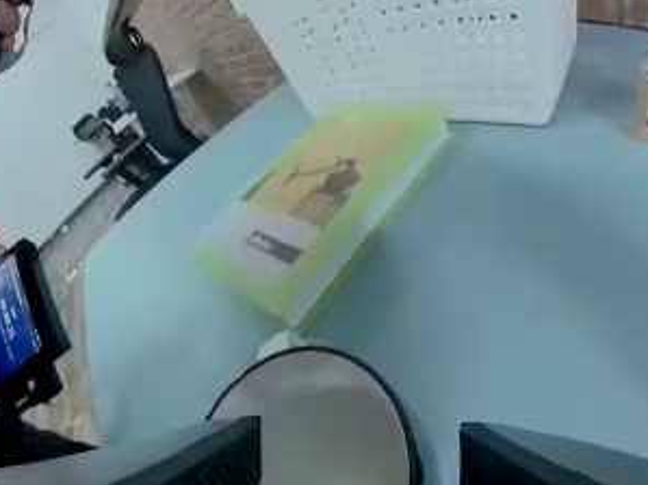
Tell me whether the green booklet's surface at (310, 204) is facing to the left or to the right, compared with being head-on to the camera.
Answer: left
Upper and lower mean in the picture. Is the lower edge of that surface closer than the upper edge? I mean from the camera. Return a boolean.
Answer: true
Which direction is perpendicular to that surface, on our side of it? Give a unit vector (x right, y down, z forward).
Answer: [-0.40, -0.63, -0.67]
